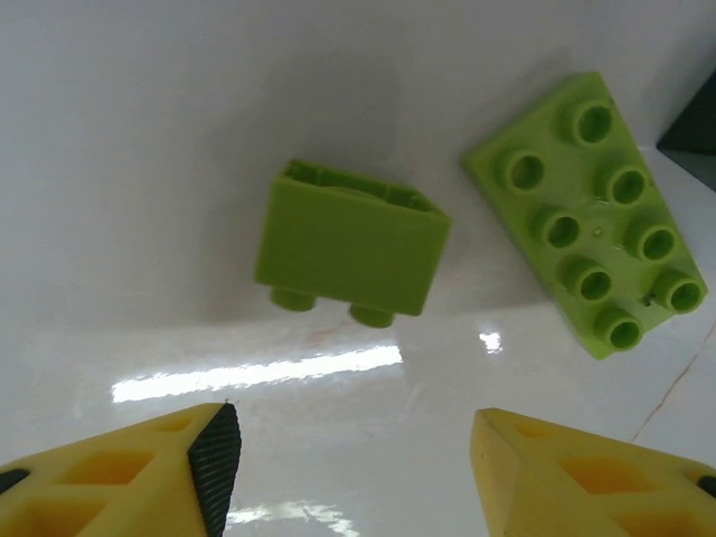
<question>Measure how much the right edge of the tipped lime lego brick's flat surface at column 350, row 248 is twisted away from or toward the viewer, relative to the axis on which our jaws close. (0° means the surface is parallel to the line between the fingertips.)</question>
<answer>3 degrees away from the viewer</answer>
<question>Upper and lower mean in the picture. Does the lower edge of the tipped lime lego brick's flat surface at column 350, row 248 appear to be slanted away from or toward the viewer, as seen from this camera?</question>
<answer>away from the viewer</answer>
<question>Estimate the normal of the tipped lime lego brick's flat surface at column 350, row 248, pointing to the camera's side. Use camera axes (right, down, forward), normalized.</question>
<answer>(0.05, 0.35, -0.94)</answer>
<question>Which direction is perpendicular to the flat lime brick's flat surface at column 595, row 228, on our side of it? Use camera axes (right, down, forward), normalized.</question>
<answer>(0.01, 0.36, -0.93)</answer>
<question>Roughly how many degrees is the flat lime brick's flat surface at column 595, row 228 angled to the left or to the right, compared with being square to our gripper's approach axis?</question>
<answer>1 degree to the right</answer>
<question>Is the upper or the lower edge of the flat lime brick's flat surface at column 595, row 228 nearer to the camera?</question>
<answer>the upper edge</answer>
